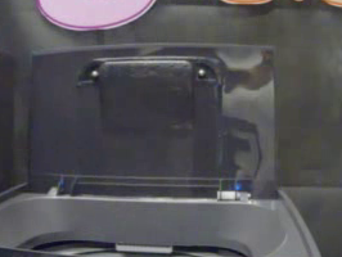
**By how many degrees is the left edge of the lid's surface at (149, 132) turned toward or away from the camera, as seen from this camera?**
11° away from the camera

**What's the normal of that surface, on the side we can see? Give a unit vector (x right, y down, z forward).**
(-0.15, 0.00, -0.99)

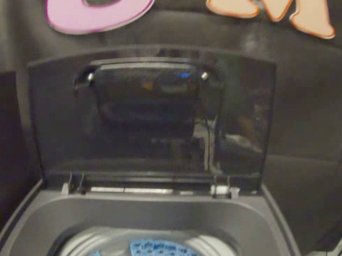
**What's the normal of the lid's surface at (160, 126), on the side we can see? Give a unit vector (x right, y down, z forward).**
(-0.03, 0.26, -0.97)

